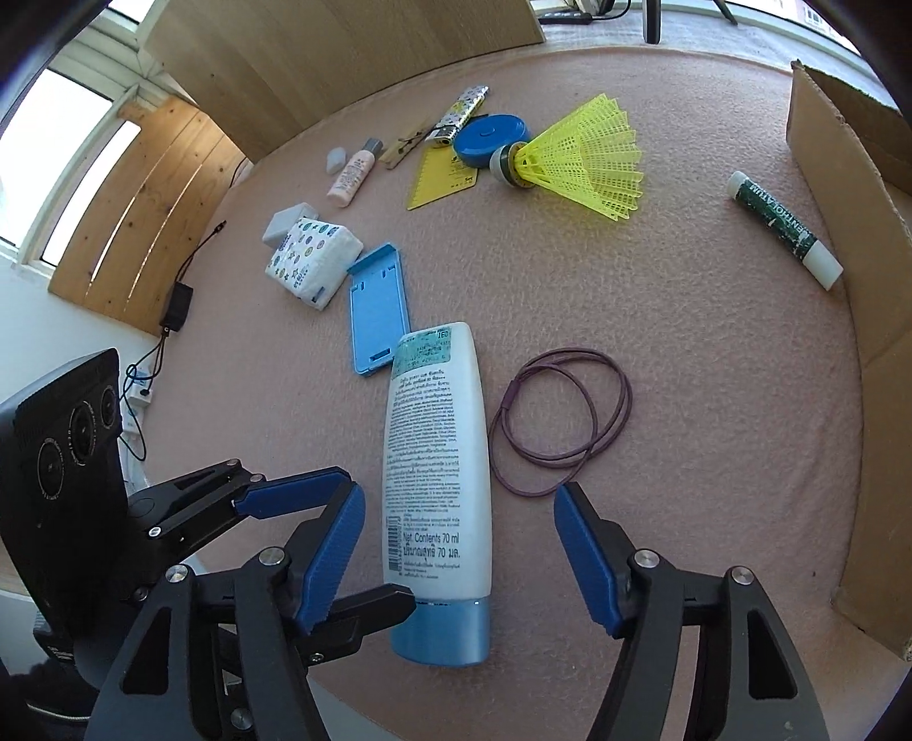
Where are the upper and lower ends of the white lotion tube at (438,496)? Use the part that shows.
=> (429,323) and (452,666)
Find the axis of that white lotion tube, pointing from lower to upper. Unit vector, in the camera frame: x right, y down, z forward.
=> x=-0.07, y=-0.91, z=0.41
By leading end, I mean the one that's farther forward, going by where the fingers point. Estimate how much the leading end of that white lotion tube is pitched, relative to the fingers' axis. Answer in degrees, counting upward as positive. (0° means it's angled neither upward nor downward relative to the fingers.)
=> 55
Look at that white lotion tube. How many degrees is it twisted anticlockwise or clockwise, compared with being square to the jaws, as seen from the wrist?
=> 5° anticlockwise
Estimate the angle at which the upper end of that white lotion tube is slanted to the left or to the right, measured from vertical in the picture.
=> 4° left
